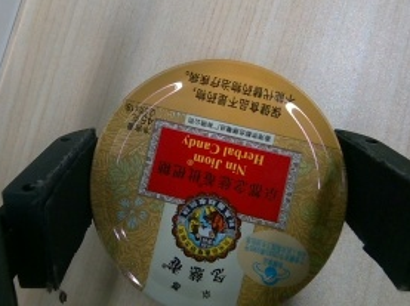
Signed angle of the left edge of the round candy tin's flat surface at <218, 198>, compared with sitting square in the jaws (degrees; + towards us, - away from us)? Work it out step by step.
Normal (right, down, forward): x=0.02, y=0.02, z=-1.00
Line between the fingertips: x=1.00, y=0.00, z=0.06
Result: -3
